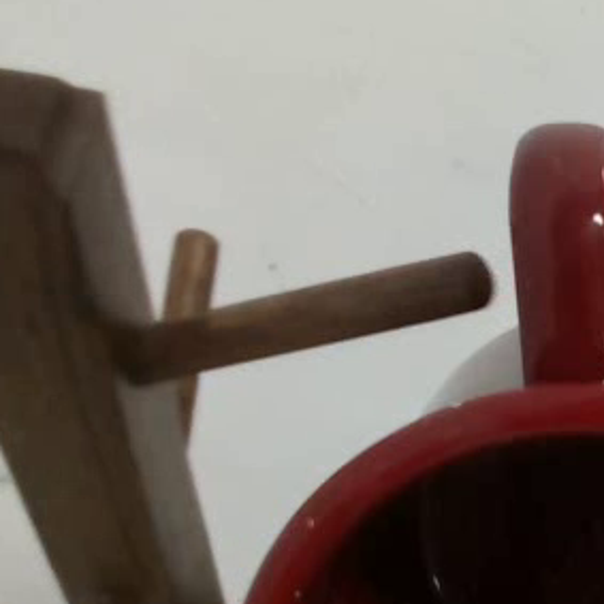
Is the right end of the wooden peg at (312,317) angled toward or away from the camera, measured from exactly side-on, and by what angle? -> Toward by 19 degrees.
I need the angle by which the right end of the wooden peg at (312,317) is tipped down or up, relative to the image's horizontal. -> Up by 13 degrees.
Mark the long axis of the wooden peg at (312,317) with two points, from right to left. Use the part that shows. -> (490,275) and (120,362)
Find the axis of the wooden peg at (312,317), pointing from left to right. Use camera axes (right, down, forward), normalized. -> [0.91, -0.25, -0.33]
